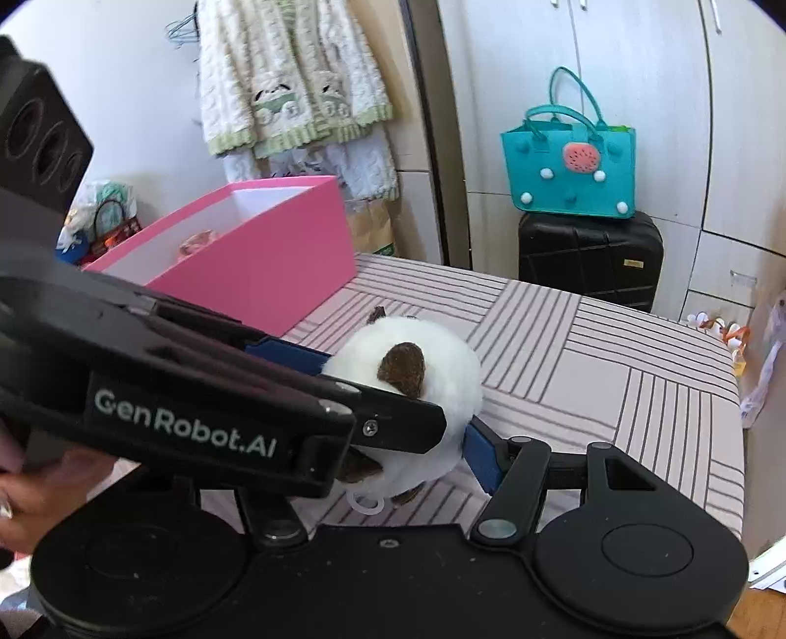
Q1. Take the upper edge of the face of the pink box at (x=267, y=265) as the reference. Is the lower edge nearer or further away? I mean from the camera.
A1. Further away.

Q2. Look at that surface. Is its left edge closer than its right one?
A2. Yes.

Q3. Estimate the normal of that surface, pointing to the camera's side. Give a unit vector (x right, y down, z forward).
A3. (0.82, 0.23, -0.52)

